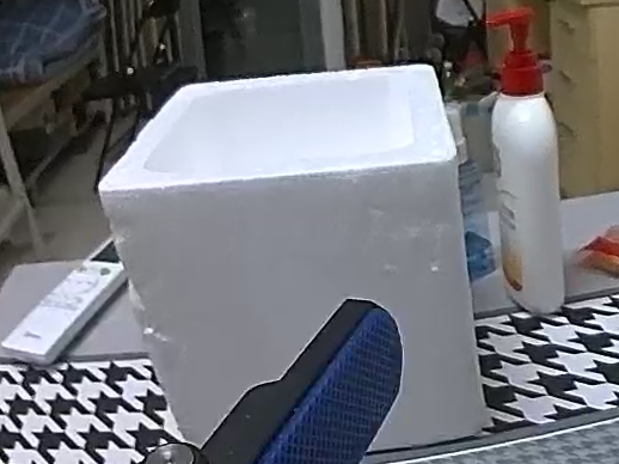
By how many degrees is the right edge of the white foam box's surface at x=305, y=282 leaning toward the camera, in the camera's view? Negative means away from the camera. 5
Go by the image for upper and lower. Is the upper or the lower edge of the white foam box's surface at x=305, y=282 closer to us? the upper edge
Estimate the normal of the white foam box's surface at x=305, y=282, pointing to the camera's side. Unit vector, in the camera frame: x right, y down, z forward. (-0.08, 0.44, -0.89)
